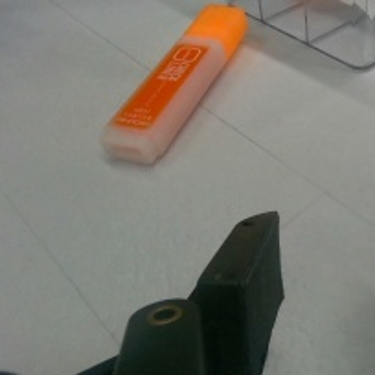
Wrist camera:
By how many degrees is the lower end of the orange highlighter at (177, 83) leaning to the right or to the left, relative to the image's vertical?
left by 38 deg

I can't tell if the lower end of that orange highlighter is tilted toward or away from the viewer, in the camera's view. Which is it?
toward

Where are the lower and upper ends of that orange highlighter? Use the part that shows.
(117, 160) and (238, 6)

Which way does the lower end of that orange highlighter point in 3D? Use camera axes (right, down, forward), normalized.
[-0.43, 0.75, -0.50]

